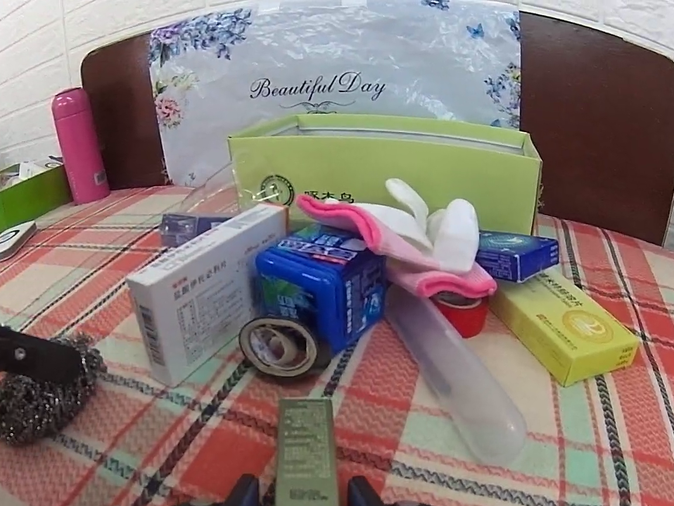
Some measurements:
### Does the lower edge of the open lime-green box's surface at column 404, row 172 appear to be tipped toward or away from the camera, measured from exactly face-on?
away from the camera

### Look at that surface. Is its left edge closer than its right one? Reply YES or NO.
NO

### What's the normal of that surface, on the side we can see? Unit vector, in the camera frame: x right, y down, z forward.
x=-0.34, y=0.42, z=-0.84

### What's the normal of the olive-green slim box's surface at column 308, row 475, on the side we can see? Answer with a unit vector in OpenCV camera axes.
x=0.02, y=-0.94, z=-0.35

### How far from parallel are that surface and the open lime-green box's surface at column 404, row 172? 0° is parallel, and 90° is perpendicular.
84°

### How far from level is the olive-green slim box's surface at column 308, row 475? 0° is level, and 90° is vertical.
4°

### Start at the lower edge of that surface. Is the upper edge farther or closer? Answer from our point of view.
farther

